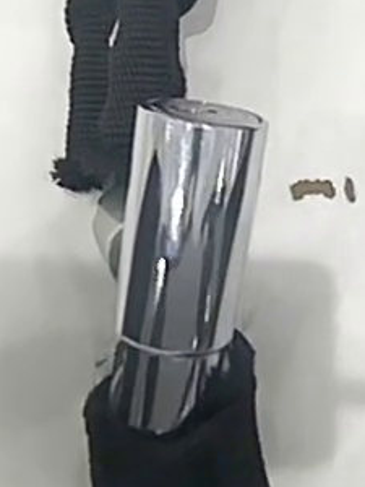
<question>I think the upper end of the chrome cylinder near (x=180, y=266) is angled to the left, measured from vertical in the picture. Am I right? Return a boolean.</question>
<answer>false</answer>
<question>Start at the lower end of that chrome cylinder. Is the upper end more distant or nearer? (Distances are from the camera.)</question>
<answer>nearer</answer>
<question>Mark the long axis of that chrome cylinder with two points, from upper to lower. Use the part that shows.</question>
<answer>(x=206, y=102) and (x=153, y=433)</answer>
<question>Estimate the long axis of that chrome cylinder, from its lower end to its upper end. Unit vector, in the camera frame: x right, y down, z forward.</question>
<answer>[0.15, -0.96, -0.24]</answer>
